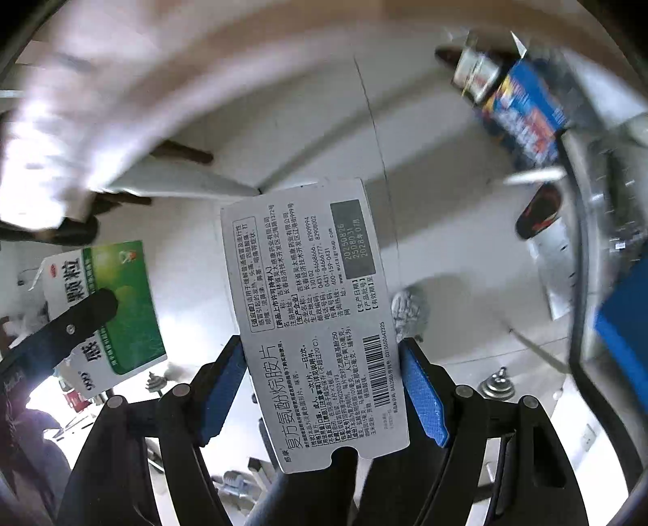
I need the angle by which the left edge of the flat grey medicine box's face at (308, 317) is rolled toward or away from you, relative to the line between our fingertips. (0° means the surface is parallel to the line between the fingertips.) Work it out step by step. Normal (right, down, forward): (0.07, -0.09, -0.99)
Line between the fingertips: (1.00, 0.00, 0.00)
Result: 4 degrees toward me.
